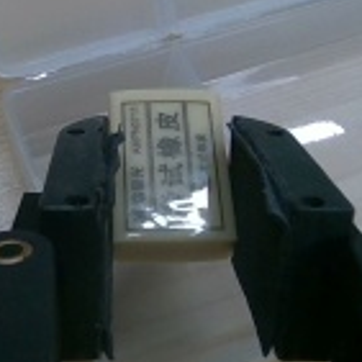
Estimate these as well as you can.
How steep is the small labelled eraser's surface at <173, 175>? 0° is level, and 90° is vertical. 5°
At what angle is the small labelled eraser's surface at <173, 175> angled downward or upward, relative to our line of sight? 25° upward
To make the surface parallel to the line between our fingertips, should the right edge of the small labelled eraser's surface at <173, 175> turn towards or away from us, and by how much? turn it 1° towards us
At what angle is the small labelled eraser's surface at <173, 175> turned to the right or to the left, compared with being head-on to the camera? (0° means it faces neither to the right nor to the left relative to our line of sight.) 7° to the right
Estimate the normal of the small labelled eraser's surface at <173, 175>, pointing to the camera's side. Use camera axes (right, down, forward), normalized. (0.12, -0.41, -0.90)
